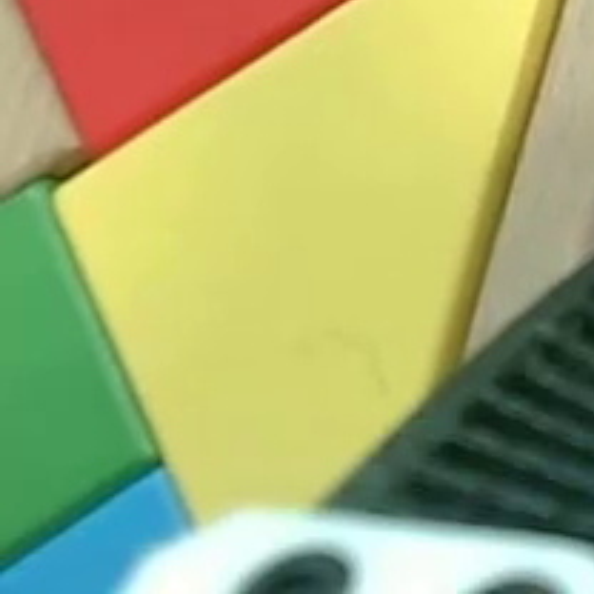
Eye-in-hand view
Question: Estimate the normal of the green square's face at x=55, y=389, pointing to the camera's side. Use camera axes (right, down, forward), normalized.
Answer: (-0.43, -0.07, -0.90)

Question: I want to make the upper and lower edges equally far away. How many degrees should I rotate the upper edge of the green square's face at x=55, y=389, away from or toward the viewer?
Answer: Turn it toward the viewer by 2°

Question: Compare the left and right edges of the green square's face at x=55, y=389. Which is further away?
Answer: The left edge

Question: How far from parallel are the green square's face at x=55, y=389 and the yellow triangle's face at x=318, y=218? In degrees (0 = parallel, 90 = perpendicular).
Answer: 5°

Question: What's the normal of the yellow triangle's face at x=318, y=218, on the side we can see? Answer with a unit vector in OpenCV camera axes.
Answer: (-0.49, -0.03, -0.87)

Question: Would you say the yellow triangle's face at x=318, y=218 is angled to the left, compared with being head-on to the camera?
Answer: Yes

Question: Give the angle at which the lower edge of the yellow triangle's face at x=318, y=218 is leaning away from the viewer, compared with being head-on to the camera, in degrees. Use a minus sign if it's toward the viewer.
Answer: -5

